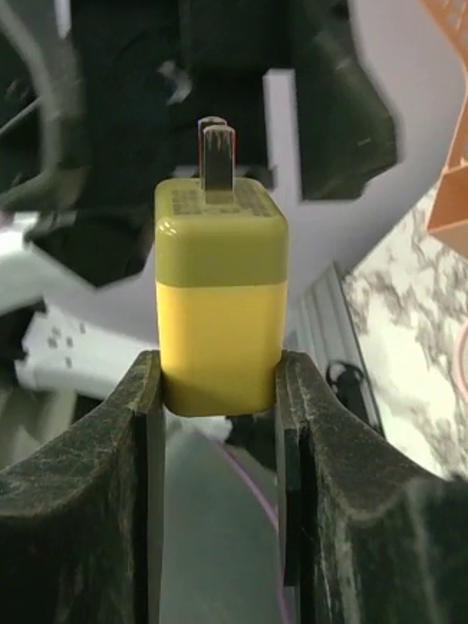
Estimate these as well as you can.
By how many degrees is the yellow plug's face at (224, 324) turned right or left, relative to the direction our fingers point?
Right by 8°.
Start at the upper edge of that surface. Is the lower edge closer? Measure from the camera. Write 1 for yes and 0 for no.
0
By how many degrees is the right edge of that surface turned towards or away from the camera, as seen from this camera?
Away by 5°.
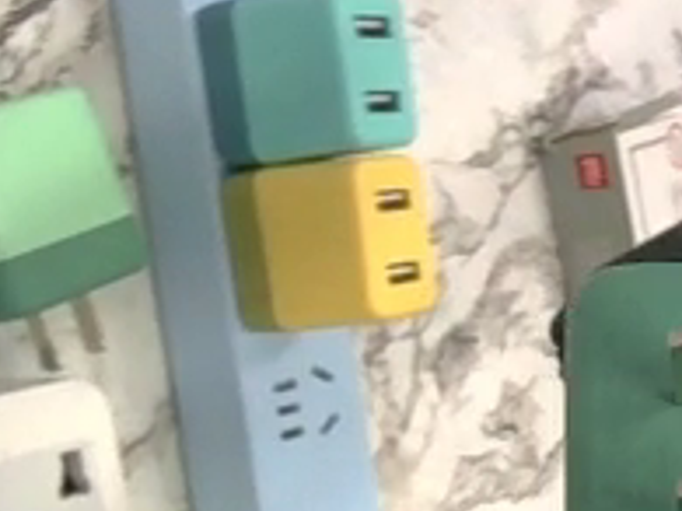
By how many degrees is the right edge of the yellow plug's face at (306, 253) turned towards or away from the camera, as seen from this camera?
Towards by 41°.
